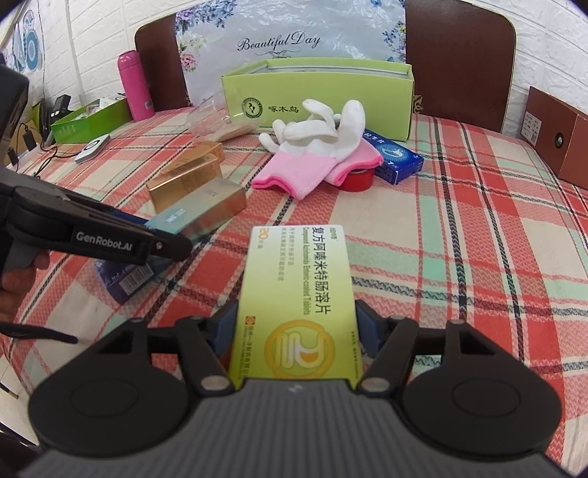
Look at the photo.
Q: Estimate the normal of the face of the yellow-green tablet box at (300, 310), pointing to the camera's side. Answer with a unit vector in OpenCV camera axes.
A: x=-0.05, y=-0.71, z=-0.70
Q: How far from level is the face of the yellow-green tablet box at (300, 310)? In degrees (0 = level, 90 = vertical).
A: 1°
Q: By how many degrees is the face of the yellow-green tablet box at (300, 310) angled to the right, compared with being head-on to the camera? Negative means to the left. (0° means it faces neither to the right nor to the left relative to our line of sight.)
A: -2
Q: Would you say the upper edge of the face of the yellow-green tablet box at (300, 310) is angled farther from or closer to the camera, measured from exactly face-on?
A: Farther
